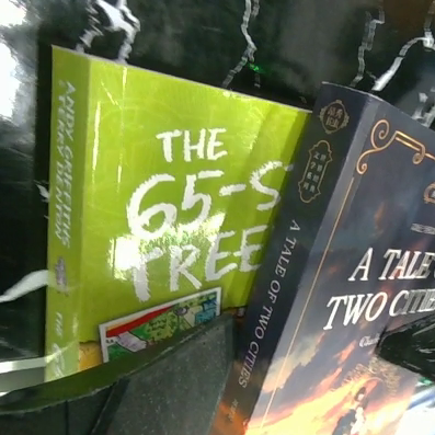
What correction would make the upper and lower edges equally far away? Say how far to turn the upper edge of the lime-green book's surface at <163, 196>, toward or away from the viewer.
turn it 18° away from the viewer
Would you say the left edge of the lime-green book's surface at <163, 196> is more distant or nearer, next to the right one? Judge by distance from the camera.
nearer
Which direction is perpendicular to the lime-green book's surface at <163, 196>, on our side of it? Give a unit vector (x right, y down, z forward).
(0.50, 0.32, -0.81)
